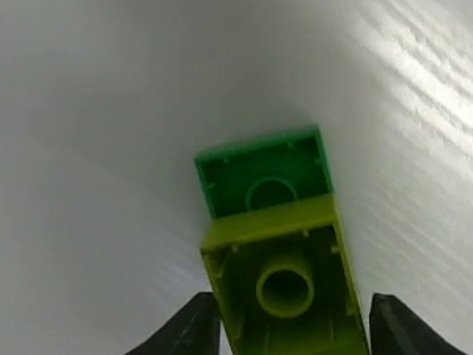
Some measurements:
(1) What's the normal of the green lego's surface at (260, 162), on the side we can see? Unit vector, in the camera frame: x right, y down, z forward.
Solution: x=-0.10, y=0.24, z=-0.97
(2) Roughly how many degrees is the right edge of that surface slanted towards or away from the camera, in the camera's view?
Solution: 4 degrees towards
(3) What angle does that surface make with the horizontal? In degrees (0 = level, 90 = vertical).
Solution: 1 degree
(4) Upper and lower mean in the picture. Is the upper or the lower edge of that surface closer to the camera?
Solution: upper
